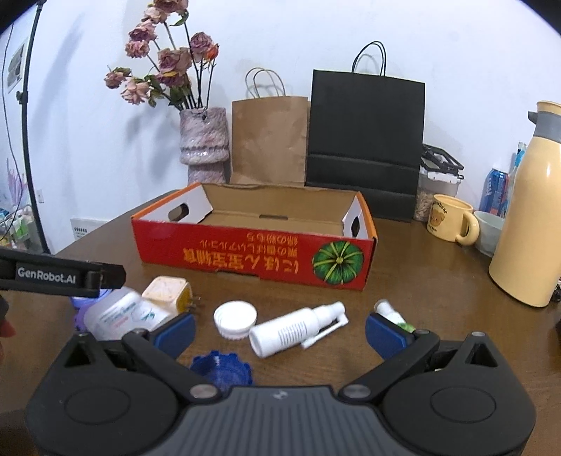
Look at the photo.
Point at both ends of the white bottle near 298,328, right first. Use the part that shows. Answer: 346,312 and 250,342
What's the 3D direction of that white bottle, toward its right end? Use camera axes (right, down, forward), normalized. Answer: x=0.85, y=-0.06, z=0.52
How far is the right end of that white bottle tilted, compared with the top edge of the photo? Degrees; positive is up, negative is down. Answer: 17
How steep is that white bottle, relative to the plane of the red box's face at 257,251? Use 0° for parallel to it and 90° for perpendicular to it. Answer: 40 degrees
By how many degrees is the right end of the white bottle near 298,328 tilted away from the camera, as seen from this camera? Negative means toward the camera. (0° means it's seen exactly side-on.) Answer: 32
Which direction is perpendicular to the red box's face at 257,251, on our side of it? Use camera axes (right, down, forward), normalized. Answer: x=-0.19, y=0.41, z=-0.89
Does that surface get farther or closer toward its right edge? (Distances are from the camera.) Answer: Closer
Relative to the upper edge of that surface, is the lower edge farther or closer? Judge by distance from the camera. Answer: Farther
